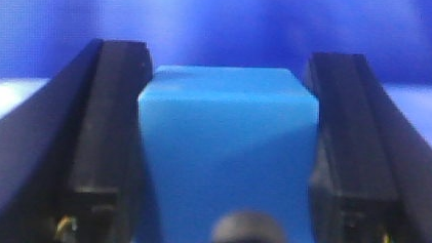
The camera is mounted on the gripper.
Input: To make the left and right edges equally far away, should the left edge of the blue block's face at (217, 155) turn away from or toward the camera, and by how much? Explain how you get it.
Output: Normal (right, down, forward): x=0.01, y=0.35, z=-0.94
Result: Turn it 1 degree away from the camera.
